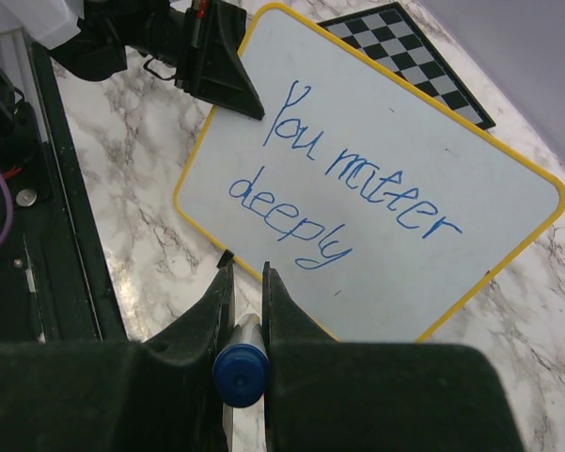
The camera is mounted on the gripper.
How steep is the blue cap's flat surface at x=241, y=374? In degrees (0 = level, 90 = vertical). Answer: 34 deg
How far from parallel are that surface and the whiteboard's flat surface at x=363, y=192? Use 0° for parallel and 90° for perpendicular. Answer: 18 deg
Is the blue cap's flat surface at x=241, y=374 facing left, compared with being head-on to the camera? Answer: yes
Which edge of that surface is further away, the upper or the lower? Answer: the lower edge
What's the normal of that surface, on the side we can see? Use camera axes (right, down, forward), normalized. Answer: [-0.09, 0.16, -0.98]
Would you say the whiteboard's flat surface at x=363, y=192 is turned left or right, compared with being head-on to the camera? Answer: left
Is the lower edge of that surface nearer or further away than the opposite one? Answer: further away
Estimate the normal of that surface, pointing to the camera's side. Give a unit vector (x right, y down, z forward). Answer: [-0.38, 0.22, -0.90]
